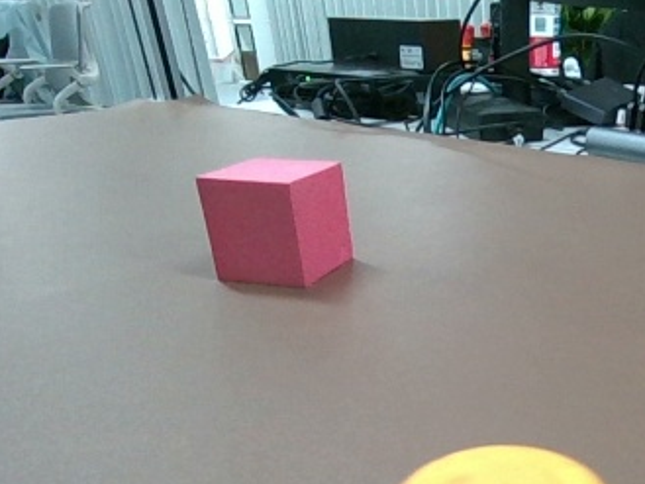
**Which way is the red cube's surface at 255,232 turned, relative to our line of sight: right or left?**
left

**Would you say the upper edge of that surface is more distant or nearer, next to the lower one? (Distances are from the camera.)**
nearer

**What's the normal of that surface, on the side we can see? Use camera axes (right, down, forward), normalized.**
[-0.49, 0.29, -0.82]

